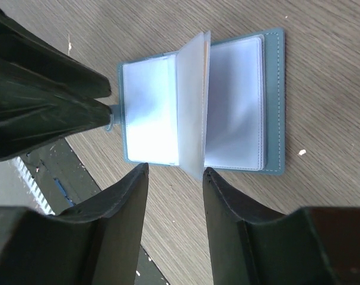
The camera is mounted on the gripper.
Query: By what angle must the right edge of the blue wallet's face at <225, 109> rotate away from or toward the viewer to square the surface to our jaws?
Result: turn it 30 degrees away from the viewer
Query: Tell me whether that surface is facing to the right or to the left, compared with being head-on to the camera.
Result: to the left
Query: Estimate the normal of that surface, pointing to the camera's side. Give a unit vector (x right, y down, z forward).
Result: (-0.49, 0.13, -0.86)
